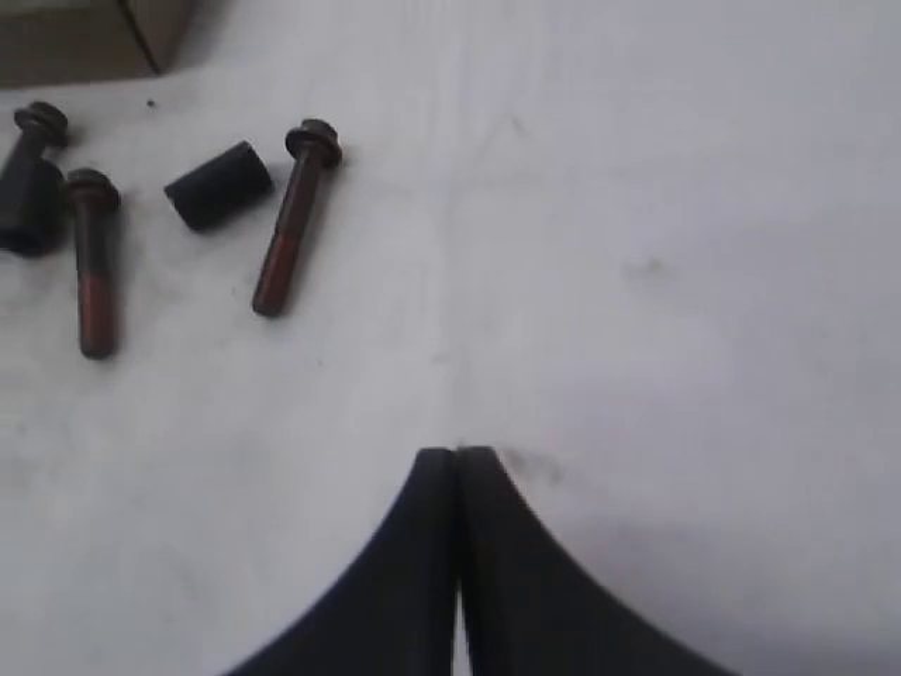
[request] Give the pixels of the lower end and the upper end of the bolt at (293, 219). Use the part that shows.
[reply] (263, 316) and (323, 121)
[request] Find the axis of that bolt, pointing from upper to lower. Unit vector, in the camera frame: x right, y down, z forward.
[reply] x=-0.14, y=0.88, z=-0.45
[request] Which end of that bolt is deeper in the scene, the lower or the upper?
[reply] Upper
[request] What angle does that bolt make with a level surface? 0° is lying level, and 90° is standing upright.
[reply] 2 degrees
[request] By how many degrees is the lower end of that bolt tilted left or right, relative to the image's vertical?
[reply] Left by 17 degrees
